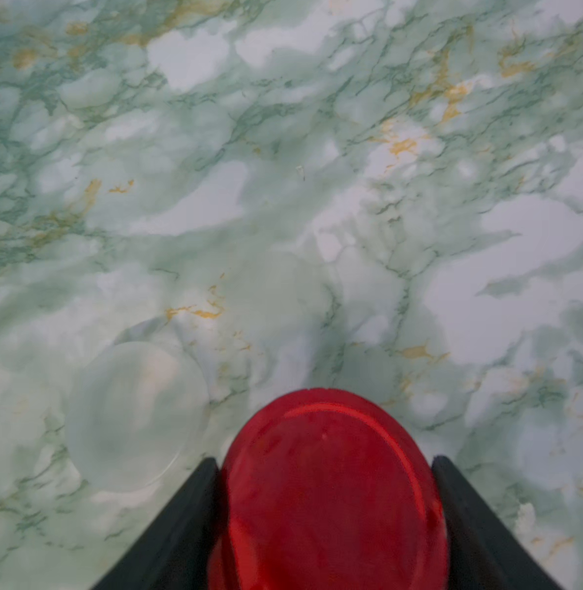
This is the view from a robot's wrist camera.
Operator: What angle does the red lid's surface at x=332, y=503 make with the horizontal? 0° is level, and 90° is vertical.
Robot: 8°
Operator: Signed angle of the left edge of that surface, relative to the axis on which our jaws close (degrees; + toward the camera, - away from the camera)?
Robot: -1
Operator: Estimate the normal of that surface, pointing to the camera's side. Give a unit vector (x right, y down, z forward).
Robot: [-0.09, -0.35, -0.93]
